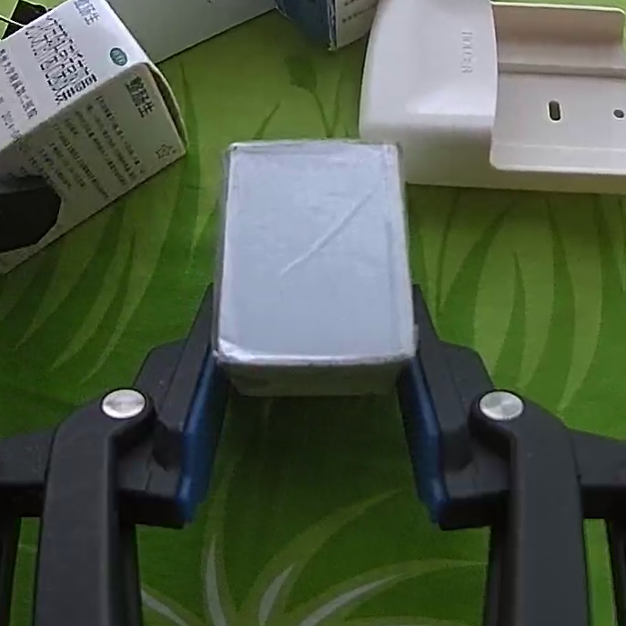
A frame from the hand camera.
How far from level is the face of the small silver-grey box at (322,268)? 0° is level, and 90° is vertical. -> 3 deg
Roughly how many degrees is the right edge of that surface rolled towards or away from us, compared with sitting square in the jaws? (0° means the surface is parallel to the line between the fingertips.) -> towards us by 2 deg
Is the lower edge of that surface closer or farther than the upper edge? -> closer
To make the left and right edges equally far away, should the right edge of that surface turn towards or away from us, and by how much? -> turn it away from us by 2 deg
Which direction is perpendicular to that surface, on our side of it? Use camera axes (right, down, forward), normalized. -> (-0.04, -0.27, -0.96)
